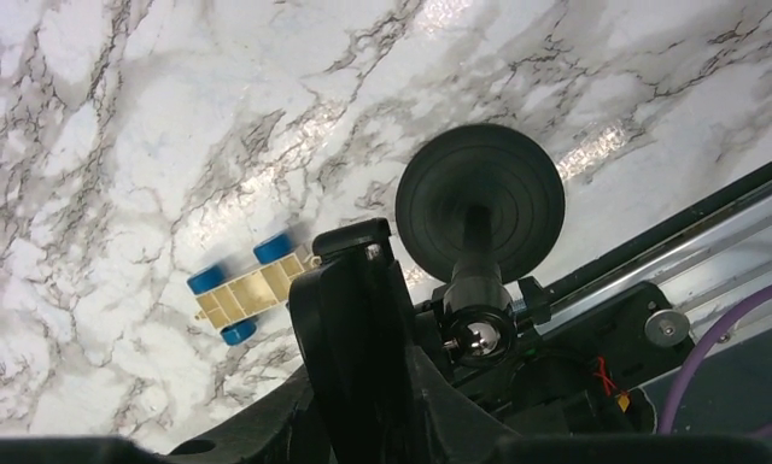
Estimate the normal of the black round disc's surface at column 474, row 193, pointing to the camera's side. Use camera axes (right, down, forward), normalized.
(-0.20, 0.23, -0.95)

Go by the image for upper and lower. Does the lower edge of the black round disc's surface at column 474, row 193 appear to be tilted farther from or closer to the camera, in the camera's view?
Farther from the camera.

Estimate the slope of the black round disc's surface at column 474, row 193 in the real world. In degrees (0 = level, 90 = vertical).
4°.

